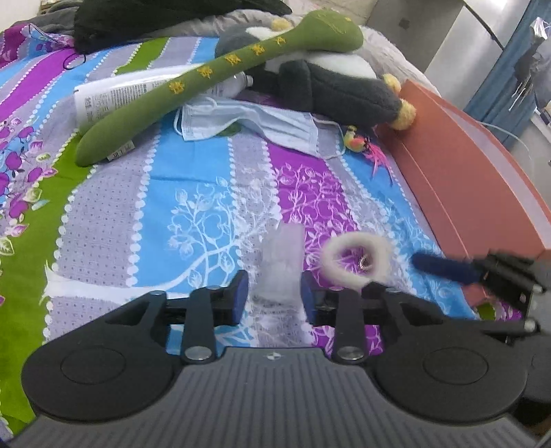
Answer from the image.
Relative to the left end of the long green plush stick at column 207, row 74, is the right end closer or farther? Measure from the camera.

Farther

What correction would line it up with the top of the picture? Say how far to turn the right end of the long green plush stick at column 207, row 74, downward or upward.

Turn it down by 27°

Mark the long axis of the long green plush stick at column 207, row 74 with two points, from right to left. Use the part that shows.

column 357, row 20 and column 76, row 164

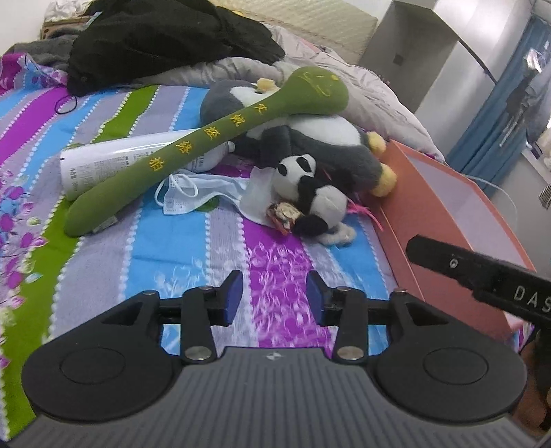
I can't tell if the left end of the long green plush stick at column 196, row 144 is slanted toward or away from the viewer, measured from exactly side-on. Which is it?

Toward

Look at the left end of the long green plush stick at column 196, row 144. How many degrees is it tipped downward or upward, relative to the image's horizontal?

Down by 29°

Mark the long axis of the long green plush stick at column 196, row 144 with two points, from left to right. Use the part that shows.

column 65, row 232 and column 343, row 79

